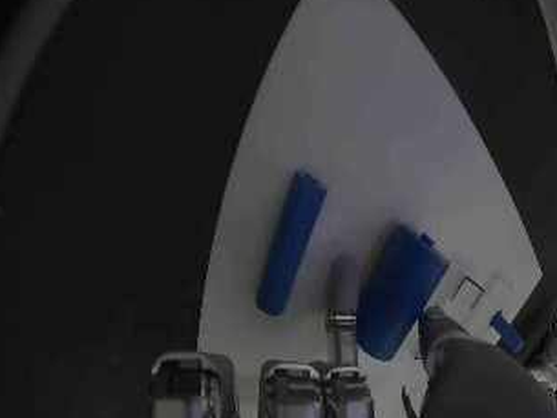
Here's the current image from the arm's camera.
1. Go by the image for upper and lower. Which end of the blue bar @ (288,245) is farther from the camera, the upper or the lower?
lower
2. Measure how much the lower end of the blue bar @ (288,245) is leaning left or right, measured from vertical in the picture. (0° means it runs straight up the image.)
left by 18°
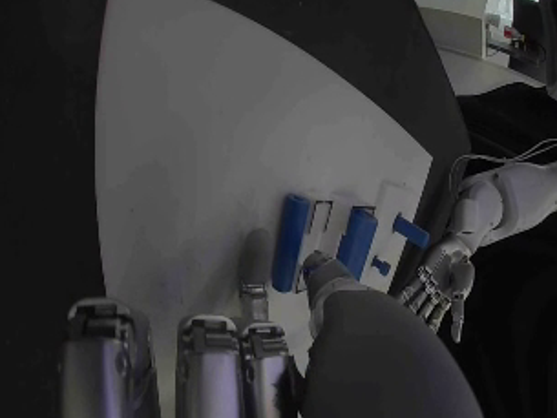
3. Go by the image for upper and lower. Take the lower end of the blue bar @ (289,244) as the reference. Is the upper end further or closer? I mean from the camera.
closer
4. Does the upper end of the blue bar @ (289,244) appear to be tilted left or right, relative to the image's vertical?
right
